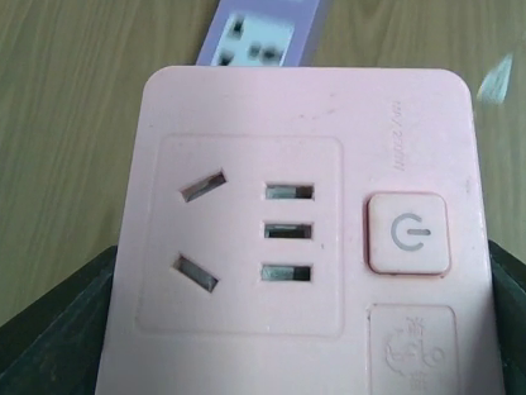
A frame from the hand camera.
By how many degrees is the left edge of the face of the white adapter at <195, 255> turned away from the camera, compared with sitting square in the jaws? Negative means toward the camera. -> 3
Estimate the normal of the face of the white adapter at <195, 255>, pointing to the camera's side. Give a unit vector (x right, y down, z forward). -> (-0.13, -0.20, -0.97)
